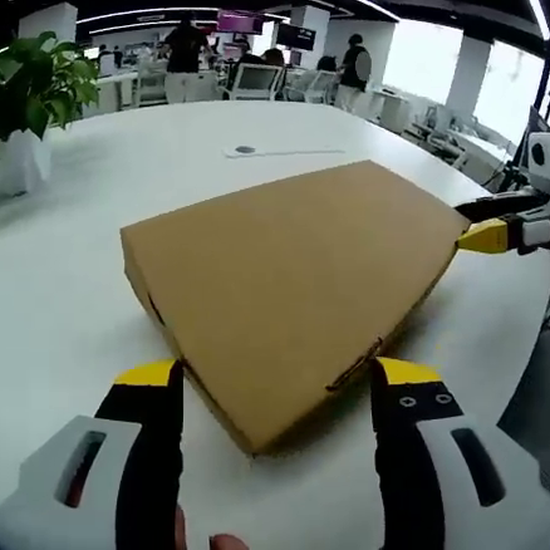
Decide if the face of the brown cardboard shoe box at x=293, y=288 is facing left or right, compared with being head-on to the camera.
right
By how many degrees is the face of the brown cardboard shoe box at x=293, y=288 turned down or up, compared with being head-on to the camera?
38° up
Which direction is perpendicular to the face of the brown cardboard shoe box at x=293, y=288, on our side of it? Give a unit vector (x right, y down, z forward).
(0.16, -0.64, -0.75)
